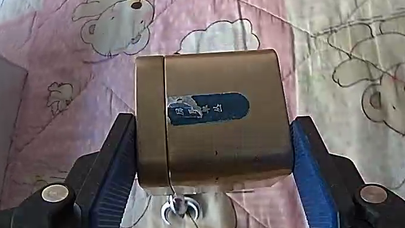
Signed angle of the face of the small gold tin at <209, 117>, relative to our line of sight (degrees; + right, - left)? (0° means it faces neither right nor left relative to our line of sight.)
4

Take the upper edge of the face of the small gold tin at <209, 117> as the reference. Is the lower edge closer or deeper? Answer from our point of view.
closer

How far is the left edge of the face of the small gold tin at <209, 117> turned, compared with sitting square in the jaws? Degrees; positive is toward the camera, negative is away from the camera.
4

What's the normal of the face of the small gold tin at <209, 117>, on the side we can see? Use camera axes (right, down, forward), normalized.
x=0.05, y=-0.36, z=-0.93

